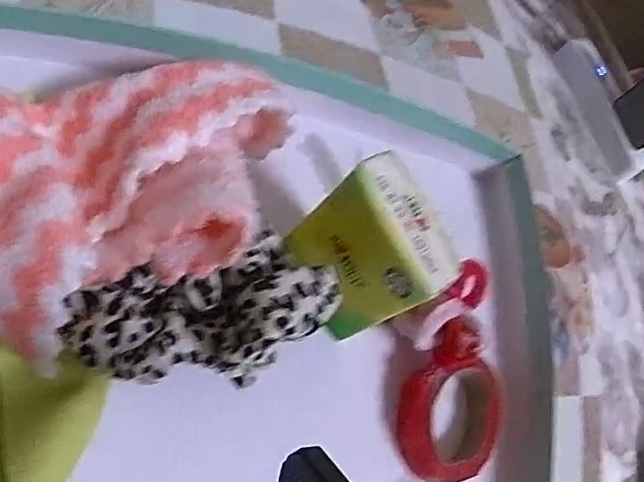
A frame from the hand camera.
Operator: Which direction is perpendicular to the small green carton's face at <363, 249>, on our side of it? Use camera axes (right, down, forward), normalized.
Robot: (-0.69, 0.33, -0.64)
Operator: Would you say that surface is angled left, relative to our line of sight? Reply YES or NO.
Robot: YES
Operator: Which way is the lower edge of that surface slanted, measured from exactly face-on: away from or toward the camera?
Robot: away
